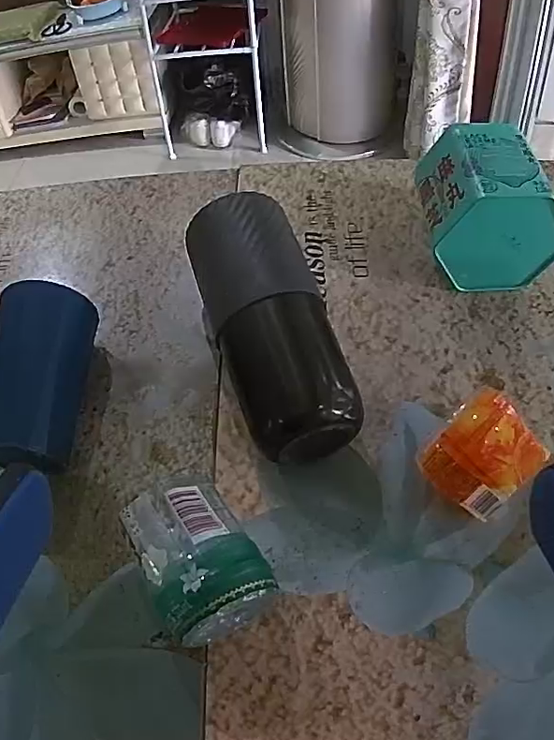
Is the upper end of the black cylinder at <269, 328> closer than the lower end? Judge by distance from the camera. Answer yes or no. No
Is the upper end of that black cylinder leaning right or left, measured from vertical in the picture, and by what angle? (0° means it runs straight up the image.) 20° left
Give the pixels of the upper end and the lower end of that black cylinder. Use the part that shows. <222, 197> and <318, 458>
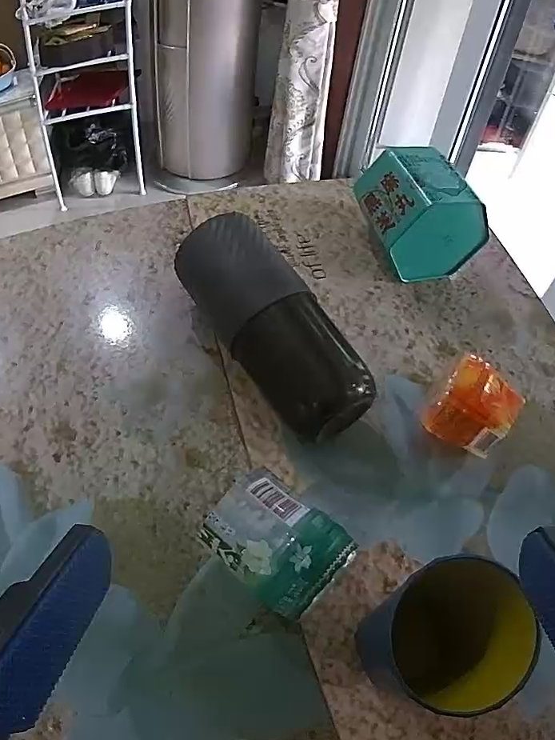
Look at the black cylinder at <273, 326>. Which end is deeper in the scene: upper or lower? Upper
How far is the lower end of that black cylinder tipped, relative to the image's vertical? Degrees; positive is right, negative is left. 38
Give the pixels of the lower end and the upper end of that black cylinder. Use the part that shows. <350, 426> and <196, 226>
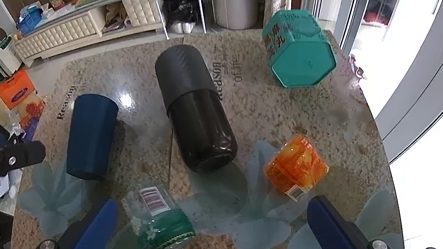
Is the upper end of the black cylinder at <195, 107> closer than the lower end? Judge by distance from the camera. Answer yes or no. No
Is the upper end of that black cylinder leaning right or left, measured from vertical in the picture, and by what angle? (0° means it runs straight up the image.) 19° left
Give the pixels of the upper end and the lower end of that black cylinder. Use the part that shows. <174, 45> and <216, 170>
